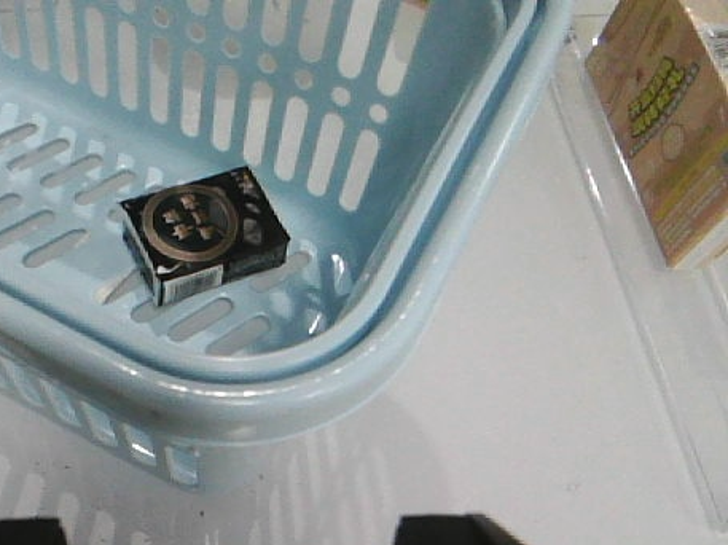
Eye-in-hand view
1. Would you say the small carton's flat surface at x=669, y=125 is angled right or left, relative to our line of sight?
left
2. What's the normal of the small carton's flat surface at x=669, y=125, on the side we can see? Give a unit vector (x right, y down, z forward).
x=-0.97, y=0.03, z=-0.26
